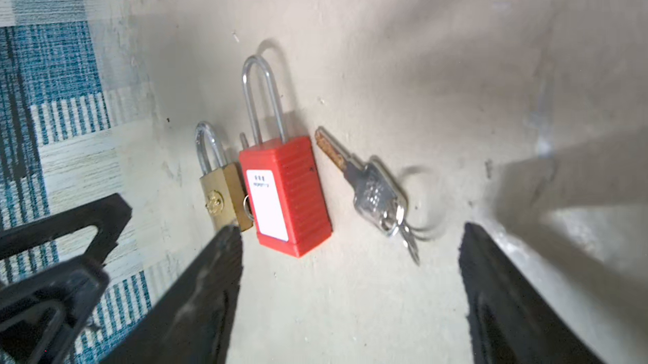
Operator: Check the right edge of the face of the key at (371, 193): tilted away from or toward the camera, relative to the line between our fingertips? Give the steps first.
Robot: Normal (right, down, forward): x=-0.75, y=0.37, z=-0.54
Line between the fingertips: x=1.00, y=0.01, z=-0.07
Result: Toward
